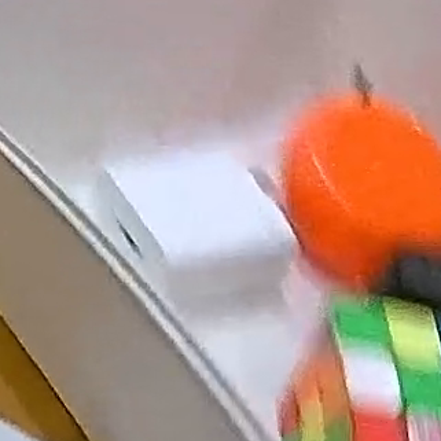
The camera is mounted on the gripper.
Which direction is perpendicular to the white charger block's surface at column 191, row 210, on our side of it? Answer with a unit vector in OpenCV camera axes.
x=0.23, y=-0.73, z=-0.64
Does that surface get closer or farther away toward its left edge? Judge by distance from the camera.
closer
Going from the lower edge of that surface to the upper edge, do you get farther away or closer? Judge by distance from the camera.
farther away
